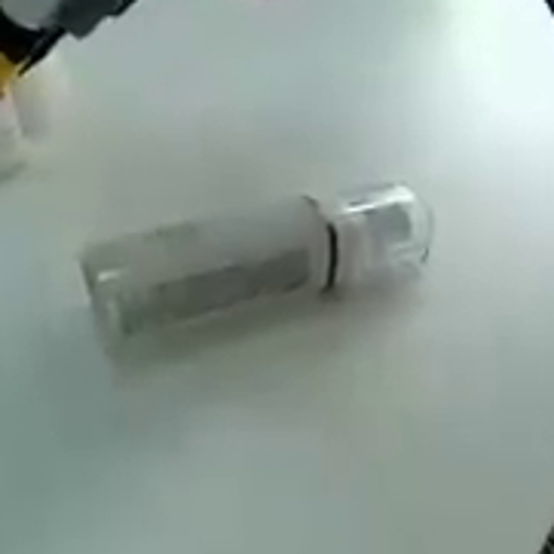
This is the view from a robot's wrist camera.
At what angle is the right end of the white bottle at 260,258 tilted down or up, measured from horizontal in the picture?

Up by 12 deg.

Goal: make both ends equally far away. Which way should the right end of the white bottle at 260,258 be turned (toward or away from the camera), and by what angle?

Turn it toward the camera by 16 deg.

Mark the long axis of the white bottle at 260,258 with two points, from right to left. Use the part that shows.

432,228 and 89,299

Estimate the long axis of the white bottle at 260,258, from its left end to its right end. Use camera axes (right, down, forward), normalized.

x=0.94, y=-0.20, z=0.28

